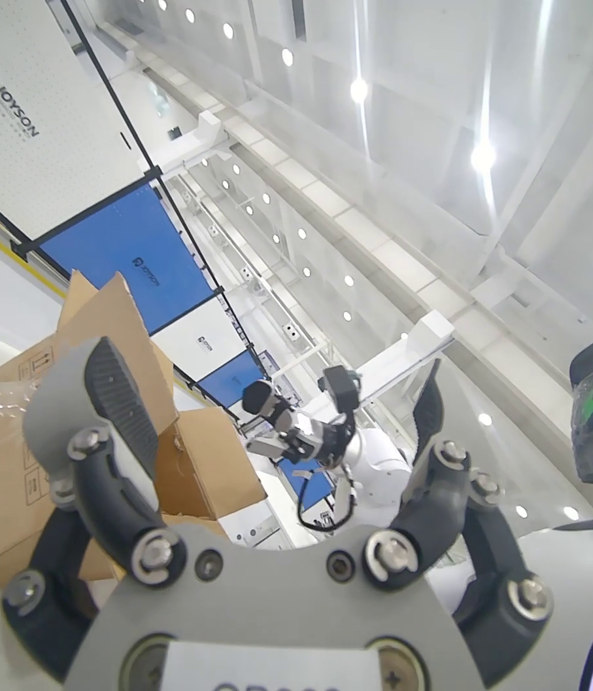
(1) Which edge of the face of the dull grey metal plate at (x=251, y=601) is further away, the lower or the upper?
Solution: the upper edge
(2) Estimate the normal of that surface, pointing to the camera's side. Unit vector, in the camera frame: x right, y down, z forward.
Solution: x=0.00, y=-0.81, z=-0.59
